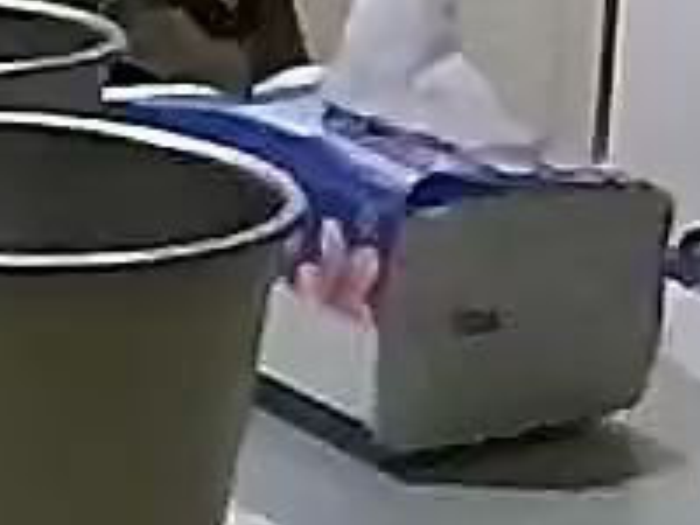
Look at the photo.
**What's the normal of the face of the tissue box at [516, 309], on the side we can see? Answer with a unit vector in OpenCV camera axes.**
(0.62, 0.22, -0.75)

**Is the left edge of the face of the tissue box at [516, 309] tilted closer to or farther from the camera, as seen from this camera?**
closer

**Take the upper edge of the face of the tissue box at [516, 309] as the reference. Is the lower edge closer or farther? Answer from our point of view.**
farther

